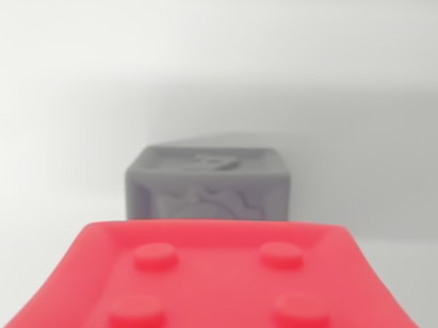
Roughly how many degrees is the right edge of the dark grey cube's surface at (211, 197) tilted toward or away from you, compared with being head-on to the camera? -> toward me by 4 deg
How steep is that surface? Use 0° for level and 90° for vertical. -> 4 deg
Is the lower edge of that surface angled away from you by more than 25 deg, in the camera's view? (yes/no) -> no
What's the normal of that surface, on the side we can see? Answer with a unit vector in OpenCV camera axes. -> (-0.06, 0.23, -0.97)
